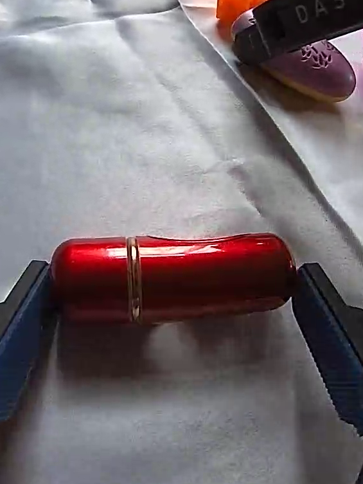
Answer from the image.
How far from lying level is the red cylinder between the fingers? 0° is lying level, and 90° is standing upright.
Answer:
3 degrees.
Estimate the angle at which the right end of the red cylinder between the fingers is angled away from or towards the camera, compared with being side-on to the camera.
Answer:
Away by 7 degrees.
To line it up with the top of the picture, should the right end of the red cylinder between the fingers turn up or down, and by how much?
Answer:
Turn it down by 3 degrees.
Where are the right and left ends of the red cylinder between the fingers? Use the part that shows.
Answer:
x=295, y=270 and x=51, y=282
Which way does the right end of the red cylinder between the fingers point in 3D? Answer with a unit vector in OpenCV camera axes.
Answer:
(0.99, -0.04, 0.14)
